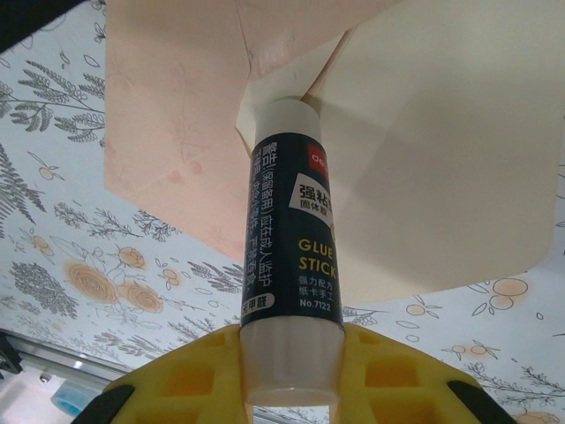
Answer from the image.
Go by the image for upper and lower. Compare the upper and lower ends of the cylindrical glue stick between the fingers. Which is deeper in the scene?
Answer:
The upper end.
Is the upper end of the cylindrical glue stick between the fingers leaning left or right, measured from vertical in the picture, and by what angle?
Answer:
Left by 2 degrees.
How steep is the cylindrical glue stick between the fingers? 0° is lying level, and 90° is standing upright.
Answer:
62 degrees.
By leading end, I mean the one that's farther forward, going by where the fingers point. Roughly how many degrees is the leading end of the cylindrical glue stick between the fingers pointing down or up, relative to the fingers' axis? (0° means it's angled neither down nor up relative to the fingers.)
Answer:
Up by 34 degrees.
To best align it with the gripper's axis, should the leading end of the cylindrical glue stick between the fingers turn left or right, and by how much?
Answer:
Turn it right by 1 degree.
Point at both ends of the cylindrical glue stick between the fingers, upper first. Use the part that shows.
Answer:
(284, 99) and (294, 406)
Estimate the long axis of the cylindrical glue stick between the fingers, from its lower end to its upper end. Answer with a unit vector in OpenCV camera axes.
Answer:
(-0.02, -0.86, 0.51)
